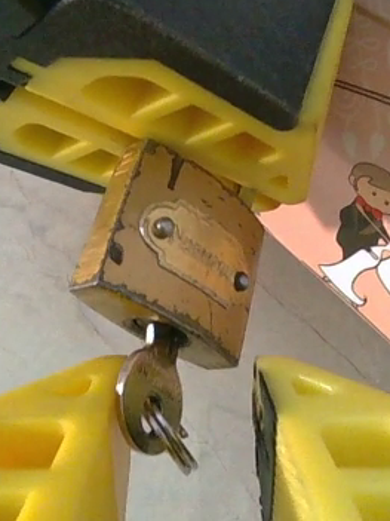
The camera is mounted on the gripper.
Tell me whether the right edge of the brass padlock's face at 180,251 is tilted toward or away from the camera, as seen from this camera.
away from the camera
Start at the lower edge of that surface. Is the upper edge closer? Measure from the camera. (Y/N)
N
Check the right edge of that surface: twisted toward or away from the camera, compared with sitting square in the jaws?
away from the camera
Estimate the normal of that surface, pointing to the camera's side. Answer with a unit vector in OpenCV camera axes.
(0.63, -0.15, -0.76)
